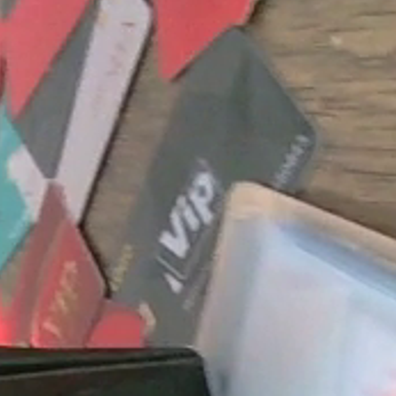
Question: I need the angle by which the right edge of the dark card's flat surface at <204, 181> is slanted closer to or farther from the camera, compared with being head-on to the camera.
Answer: closer by 58°

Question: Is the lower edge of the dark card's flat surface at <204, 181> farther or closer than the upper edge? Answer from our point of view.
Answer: closer

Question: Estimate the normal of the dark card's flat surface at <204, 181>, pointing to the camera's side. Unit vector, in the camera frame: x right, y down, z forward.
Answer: [-0.84, -0.09, -0.53]

